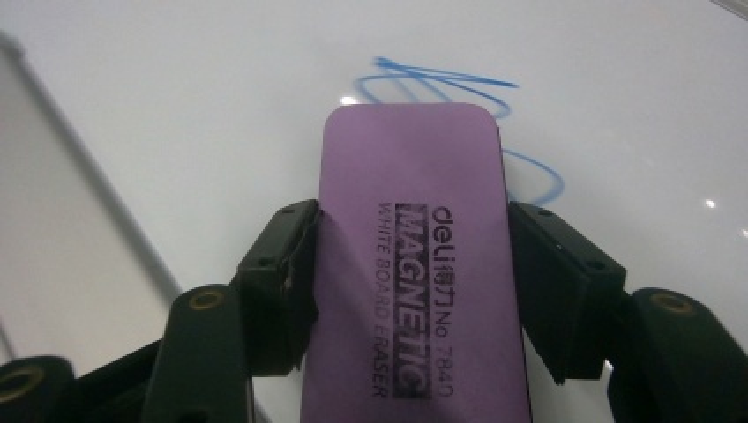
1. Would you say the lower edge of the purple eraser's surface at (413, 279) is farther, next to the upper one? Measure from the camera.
no
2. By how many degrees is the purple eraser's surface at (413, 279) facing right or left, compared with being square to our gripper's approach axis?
left by 5 deg
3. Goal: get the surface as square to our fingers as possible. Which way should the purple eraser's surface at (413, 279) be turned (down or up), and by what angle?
turn it down by 36 deg
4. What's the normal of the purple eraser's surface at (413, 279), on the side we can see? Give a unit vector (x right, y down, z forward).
x=-0.06, y=-0.31, z=-0.95
